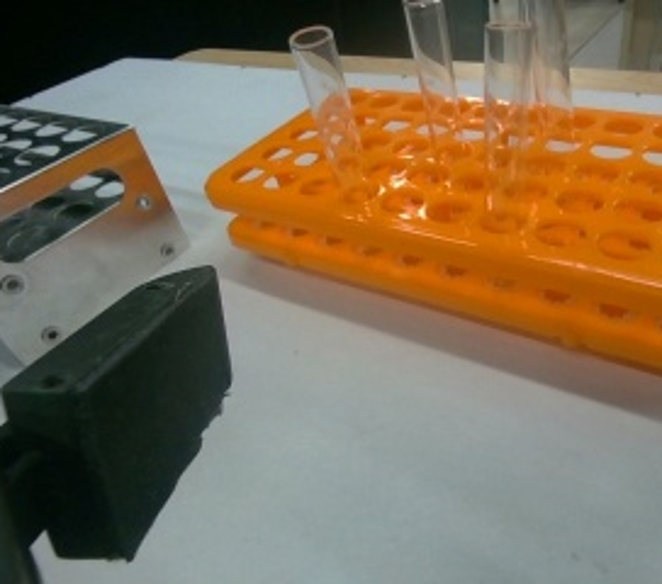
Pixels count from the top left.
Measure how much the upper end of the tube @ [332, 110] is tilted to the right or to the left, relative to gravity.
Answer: 2° left
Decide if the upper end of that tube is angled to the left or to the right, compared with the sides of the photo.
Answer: left
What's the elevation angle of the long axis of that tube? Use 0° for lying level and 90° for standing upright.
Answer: 78°
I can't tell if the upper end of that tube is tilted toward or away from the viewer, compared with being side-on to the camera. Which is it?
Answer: toward
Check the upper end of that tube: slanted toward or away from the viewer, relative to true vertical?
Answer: toward
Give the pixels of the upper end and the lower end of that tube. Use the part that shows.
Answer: [308, 27] and [353, 186]
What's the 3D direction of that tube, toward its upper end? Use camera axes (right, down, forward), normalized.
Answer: x=-0.24, y=-0.59, z=-0.77
